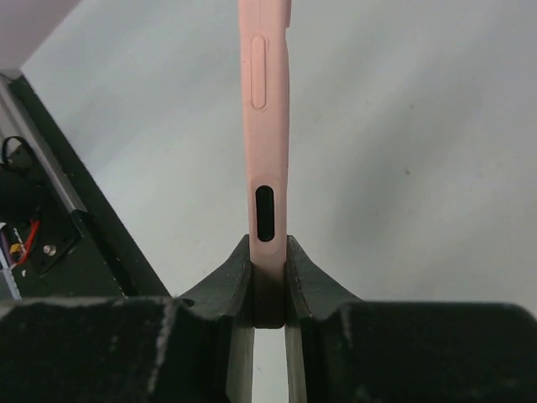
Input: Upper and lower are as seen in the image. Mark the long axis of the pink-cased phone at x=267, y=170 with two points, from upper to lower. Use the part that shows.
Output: x=266, y=0 and x=269, y=327
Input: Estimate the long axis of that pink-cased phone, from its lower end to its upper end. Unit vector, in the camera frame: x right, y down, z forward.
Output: x=-0.01, y=-0.95, z=-0.32
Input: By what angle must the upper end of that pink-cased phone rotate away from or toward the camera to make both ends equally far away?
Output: Turn it 17° away from the camera.
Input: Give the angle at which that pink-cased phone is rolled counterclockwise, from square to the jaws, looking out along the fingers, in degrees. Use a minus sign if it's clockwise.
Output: 0
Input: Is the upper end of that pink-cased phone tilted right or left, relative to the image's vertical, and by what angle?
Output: 1° left.
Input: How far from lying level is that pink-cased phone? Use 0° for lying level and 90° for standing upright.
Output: 33°.
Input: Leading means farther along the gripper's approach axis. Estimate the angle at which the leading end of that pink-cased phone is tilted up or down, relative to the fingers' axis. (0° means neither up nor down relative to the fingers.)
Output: 58° up.
